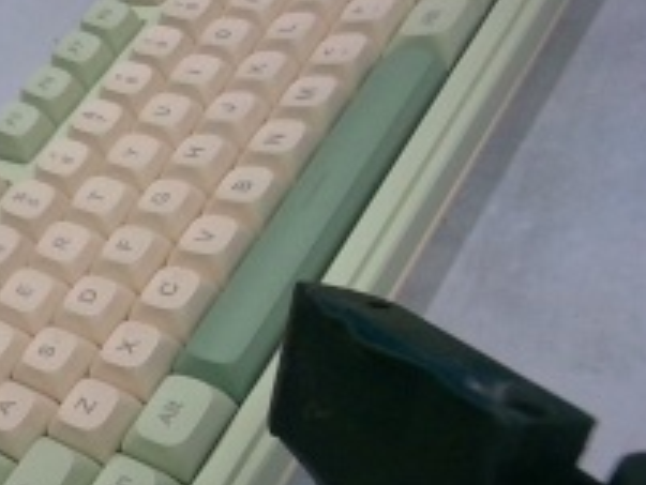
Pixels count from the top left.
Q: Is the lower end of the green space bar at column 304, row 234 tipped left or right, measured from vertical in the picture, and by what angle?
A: 34° left
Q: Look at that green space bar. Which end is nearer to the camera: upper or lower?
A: lower
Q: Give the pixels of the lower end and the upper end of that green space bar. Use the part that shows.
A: column 201, row 386 and column 429, row 50
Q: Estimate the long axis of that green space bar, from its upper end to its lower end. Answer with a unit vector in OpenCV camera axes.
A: (-0.40, 0.68, -0.61)
